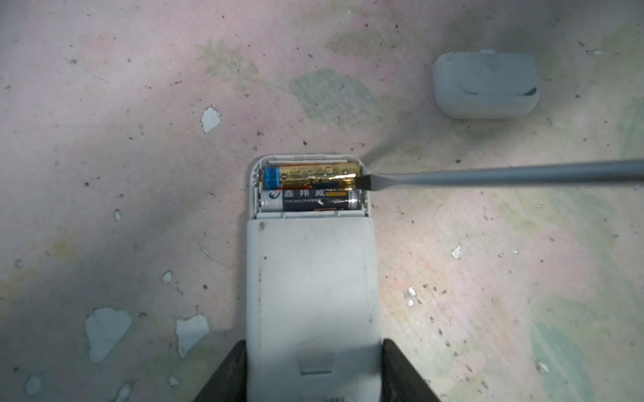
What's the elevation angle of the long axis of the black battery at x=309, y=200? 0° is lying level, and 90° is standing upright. 2°
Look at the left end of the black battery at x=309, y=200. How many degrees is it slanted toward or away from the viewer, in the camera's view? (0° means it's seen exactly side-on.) Toward by 1°
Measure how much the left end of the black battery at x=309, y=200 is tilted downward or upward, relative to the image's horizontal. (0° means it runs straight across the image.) Down by 2°
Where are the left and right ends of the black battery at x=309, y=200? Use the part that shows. x=259, y=202 and x=358, y=198
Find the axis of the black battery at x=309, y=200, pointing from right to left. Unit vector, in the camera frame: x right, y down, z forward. (-1.00, 0.03, -0.07)
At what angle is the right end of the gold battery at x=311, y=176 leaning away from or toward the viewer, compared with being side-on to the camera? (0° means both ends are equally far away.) Away by 4°
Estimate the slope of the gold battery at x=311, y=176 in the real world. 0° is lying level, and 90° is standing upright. 0°
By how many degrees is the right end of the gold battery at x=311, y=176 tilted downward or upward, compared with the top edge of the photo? Up by 1°
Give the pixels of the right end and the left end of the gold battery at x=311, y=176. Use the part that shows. x=360, y=176 and x=263, y=177
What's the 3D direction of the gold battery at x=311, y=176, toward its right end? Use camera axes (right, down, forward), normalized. (0.99, -0.02, 0.11)
